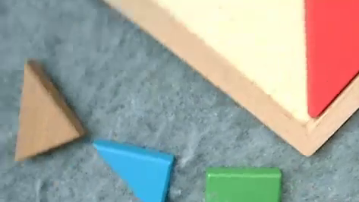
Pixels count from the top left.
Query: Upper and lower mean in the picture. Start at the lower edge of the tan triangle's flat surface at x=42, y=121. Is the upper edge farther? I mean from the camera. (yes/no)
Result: no
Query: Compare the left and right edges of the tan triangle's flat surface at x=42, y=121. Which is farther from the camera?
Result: the left edge
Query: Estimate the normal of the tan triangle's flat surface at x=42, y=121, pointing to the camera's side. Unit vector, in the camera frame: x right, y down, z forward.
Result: x=-0.17, y=0.24, z=-0.96
